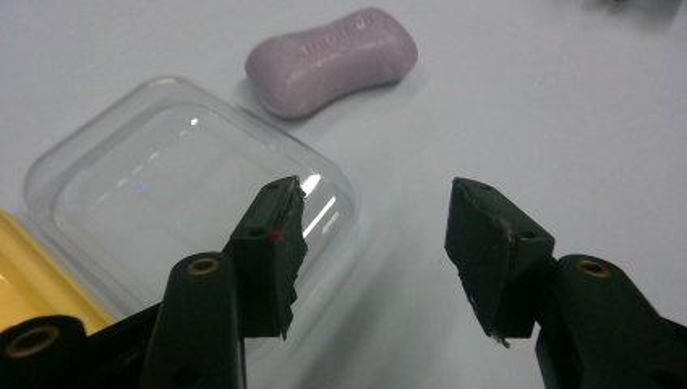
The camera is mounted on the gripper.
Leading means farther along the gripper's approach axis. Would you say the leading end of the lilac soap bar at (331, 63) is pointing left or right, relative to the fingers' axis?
right
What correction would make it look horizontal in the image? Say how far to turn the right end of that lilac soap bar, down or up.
turn it down by 18°
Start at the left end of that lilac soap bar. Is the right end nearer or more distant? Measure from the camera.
more distant
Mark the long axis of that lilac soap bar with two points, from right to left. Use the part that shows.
(414, 36) and (252, 90)
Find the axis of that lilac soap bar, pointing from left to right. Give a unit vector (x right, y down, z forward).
(0.88, -0.39, 0.26)
